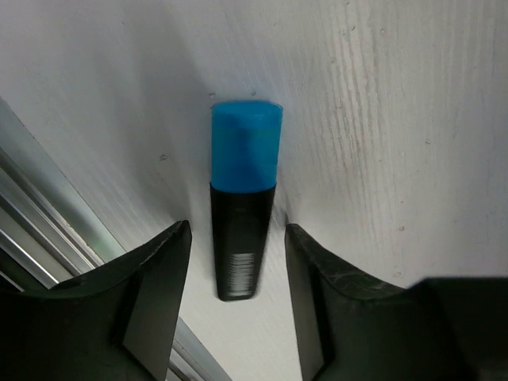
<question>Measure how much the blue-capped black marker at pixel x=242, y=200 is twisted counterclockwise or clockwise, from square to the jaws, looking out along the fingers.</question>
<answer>CW by 4 degrees</answer>
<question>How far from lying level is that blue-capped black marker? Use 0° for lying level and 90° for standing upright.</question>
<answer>2 degrees</answer>
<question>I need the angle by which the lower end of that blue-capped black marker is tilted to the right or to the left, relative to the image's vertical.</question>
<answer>left by 4 degrees</answer>
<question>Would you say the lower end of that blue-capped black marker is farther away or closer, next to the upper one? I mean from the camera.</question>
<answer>farther away</answer>
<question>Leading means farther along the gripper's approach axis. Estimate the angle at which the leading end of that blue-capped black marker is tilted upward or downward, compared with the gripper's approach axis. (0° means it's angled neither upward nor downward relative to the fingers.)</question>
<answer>up by 71 degrees</answer>
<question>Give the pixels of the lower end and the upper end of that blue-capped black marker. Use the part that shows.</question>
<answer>x=235, y=301 and x=248, y=100</answer>
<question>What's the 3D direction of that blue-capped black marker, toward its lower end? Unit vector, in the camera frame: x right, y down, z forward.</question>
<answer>[-0.07, 0.85, 0.52]</answer>
